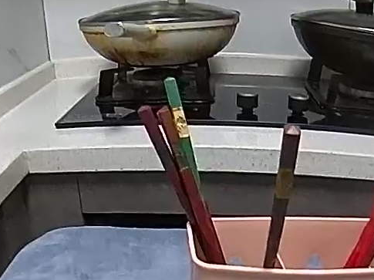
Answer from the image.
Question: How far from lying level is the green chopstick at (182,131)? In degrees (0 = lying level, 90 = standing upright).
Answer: 65°

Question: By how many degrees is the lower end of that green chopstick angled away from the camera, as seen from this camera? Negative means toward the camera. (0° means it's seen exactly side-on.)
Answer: -4

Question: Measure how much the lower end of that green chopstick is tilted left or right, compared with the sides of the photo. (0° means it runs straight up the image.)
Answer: 13° right

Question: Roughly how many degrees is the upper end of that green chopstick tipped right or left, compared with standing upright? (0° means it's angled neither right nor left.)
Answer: 13° left

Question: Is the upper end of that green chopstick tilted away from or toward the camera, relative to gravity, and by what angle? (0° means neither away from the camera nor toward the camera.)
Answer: 22° away

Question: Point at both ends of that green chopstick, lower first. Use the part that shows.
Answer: (194,186) and (169,76)

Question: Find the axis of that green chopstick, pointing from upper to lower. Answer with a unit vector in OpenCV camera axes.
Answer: x=0.21, y=0.98, z=-0.05

